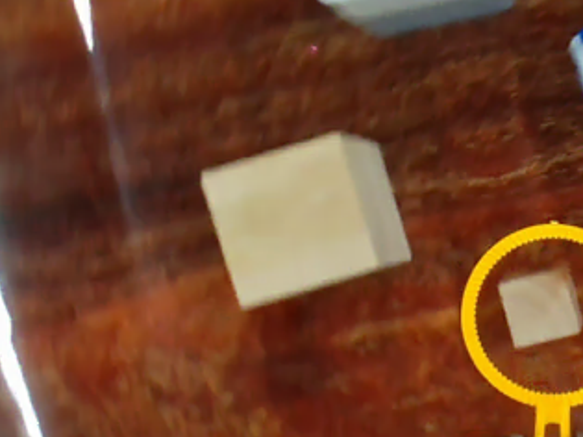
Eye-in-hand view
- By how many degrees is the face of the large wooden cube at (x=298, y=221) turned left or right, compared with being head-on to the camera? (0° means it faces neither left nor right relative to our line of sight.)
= 19 degrees left
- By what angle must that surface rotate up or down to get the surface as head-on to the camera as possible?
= Turn it 1 degree up
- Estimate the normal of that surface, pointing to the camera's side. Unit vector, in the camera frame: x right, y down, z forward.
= (-0.34, 0.02, -0.94)
